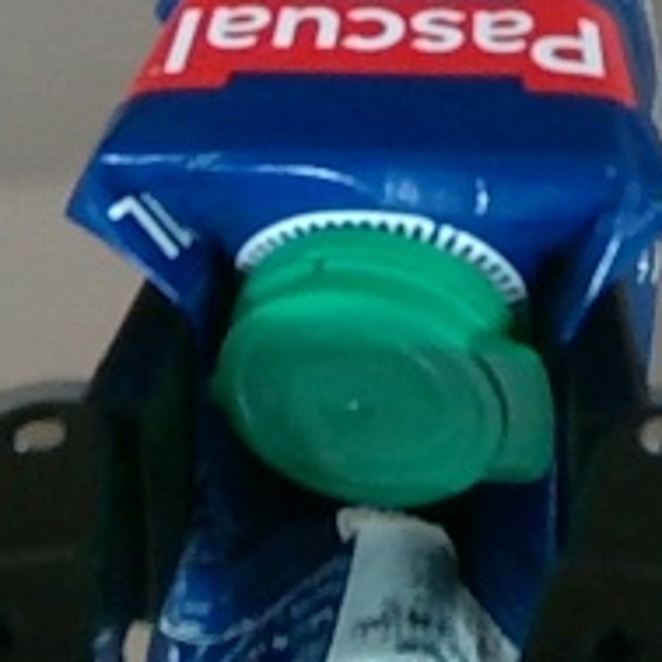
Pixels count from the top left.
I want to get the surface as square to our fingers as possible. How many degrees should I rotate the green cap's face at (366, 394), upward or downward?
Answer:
Turn it up by 16 degrees
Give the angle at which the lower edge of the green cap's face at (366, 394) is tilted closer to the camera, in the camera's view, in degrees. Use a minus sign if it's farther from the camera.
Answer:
-43
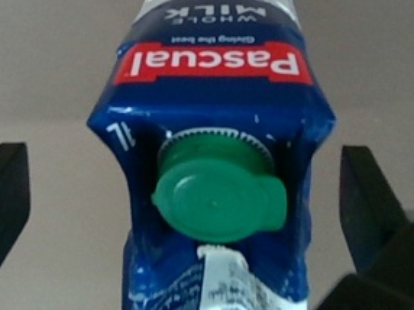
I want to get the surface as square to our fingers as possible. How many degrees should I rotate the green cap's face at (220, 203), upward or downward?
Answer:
Turn it up by 13 degrees
